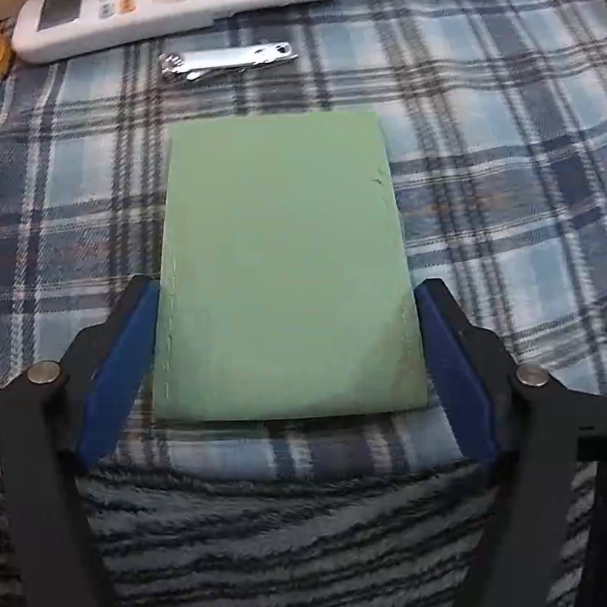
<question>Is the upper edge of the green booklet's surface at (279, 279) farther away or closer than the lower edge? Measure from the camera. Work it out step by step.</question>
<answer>Normal (right, down, forward): x=0.02, y=-0.26, z=-0.96
Result: Farther away.</answer>
